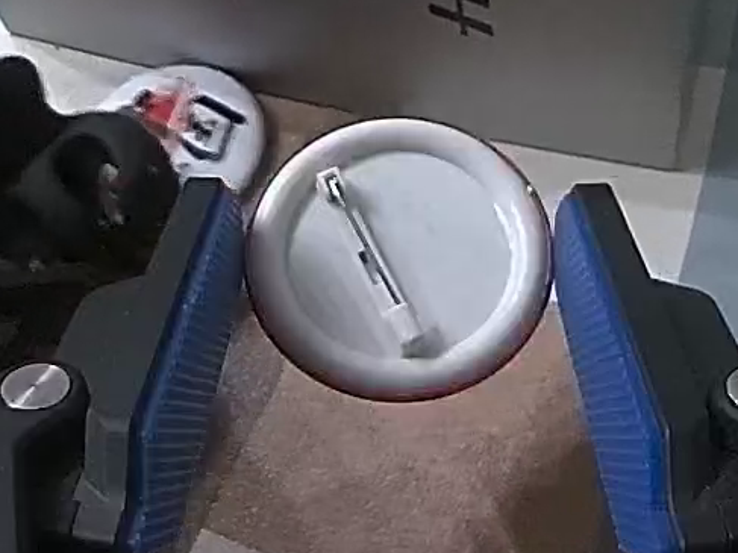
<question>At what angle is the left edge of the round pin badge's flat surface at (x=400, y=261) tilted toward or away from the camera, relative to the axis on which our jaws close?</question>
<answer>1° away.</answer>
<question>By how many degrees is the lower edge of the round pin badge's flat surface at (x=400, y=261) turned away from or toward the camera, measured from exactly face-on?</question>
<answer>22° toward.</answer>
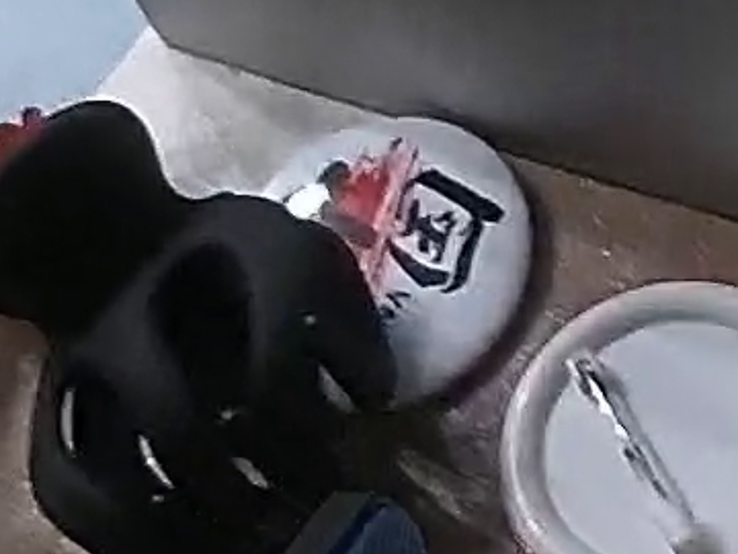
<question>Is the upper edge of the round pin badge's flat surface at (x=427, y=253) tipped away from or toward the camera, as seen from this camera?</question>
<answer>Away.</answer>
